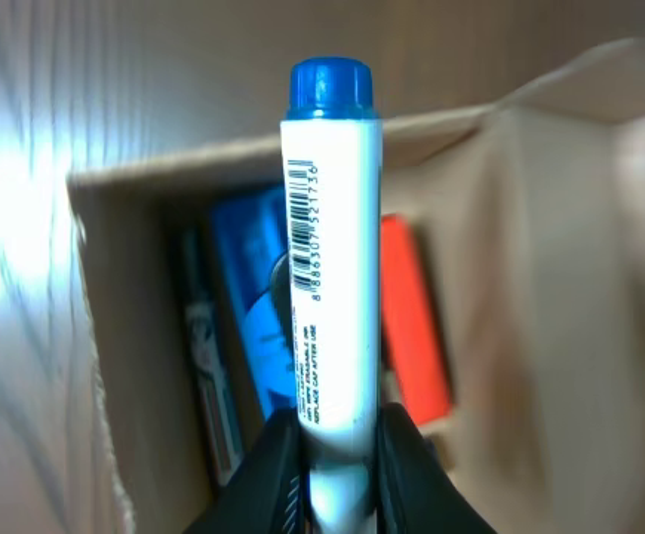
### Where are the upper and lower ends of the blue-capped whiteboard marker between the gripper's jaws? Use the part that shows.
(328, 58) and (342, 531)

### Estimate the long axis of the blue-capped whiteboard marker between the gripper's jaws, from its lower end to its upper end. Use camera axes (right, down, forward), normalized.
[-0.03, -0.97, -0.26]

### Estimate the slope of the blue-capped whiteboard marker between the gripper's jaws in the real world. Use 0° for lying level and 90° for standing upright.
10°

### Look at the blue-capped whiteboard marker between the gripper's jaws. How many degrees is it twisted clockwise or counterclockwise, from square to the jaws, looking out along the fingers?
2° CCW

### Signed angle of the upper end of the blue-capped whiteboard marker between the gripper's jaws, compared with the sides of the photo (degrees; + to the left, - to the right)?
2

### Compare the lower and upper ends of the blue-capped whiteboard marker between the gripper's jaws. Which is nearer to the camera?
Upper

